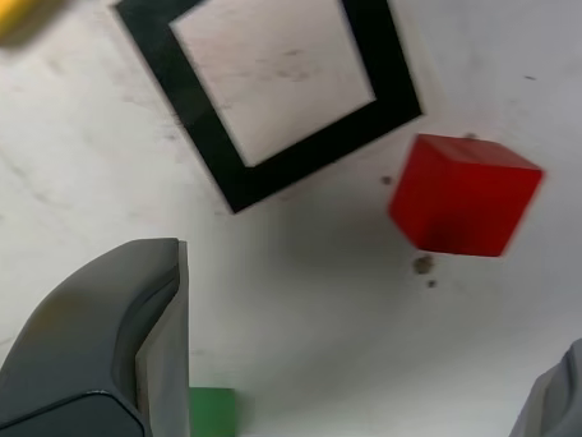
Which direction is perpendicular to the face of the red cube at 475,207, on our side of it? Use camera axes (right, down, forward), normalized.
(0.15, 0.41, -0.90)
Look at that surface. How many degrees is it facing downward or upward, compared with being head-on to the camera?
27° down
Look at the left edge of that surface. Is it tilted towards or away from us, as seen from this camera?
towards
